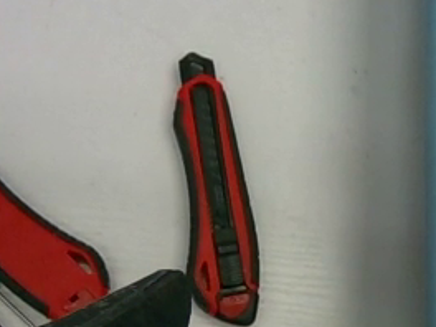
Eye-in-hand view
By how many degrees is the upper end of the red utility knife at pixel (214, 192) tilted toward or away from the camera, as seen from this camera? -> 17 degrees away from the camera
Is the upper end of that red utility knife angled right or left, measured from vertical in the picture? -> Left
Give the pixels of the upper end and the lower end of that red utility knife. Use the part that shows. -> (192, 53) and (237, 326)
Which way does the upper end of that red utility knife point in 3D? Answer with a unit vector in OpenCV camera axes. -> (-0.14, -0.94, 0.31)
